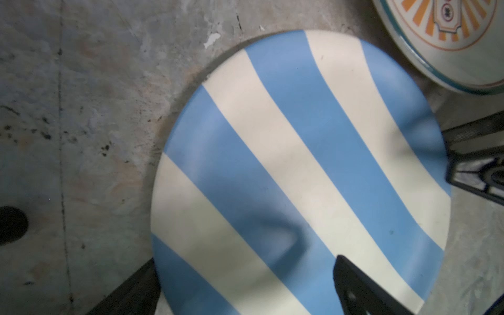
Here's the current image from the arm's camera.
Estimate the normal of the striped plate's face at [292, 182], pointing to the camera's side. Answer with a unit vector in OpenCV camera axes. (0.25, 0.02, -0.97)
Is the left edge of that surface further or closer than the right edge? Closer
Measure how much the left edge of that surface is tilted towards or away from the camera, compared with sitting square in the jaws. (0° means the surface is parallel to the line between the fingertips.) 12° towards
